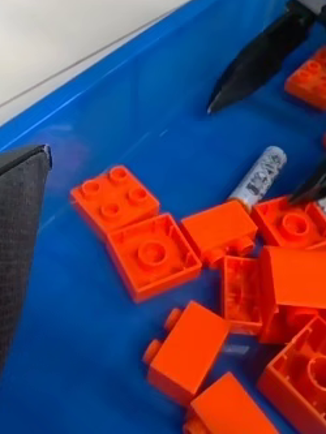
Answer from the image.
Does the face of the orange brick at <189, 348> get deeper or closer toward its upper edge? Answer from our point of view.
Deeper.
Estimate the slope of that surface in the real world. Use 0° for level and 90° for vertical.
3°.
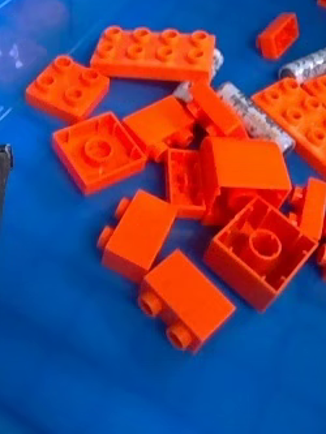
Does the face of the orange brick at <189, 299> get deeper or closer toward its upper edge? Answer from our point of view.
Deeper.
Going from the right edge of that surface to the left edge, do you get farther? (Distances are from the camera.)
Nope.
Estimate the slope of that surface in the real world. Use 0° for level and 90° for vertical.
3°.
